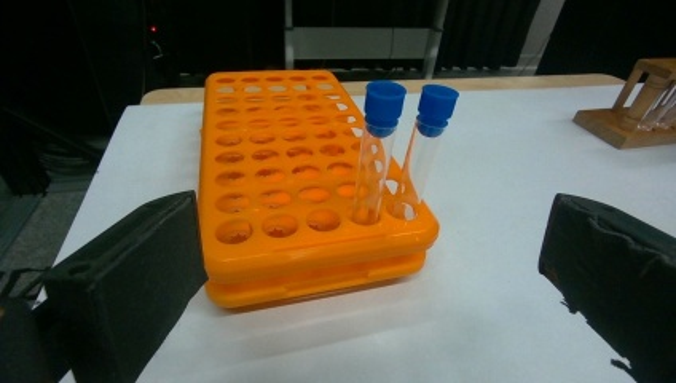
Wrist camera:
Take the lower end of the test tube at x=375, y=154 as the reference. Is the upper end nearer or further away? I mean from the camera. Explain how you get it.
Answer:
Ends: upper x=386, y=80; lower x=364, y=224
Axis, lower to upper (right, down, forward): (0.04, -0.70, -0.71)
Result: nearer
